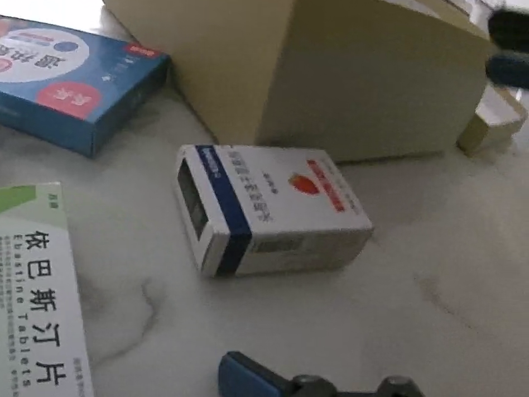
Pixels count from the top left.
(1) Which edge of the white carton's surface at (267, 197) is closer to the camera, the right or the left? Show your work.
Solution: Normal (right, down, forward): x=0.31, y=-0.71, z=-0.63
Result: the left edge
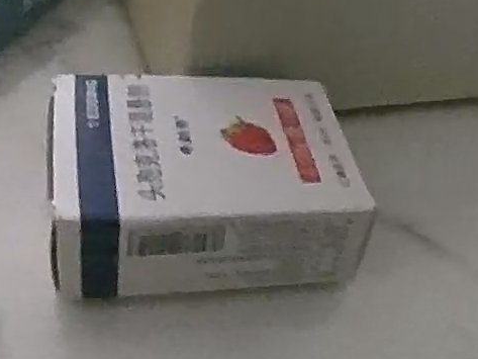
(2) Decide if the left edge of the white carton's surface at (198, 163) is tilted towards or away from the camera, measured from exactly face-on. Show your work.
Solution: Normal (right, down, forward): x=0.16, y=-0.73, z=-0.66
Result: towards the camera
